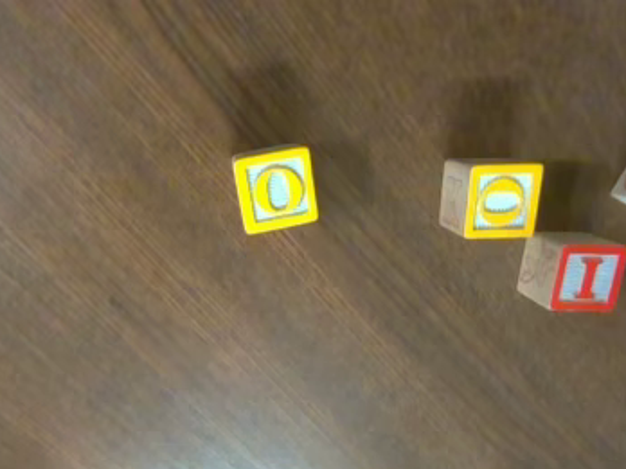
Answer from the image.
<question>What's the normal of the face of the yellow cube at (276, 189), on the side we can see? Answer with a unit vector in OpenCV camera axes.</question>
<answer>[0.16, 0.21, -0.96]</answer>
